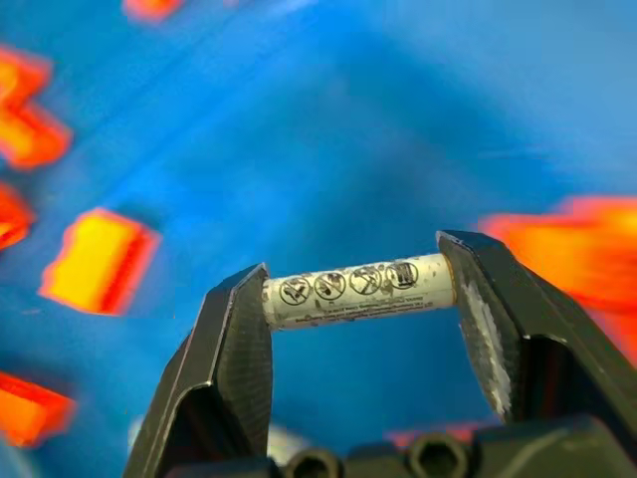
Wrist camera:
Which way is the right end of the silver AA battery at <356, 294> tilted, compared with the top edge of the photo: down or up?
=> Up.
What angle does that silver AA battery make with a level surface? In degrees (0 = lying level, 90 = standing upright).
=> 4 degrees.
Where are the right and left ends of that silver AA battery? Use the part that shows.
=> <452, 278> and <264, 309>
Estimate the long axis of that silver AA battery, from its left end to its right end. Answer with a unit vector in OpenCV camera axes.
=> (0.98, -0.17, -0.04)
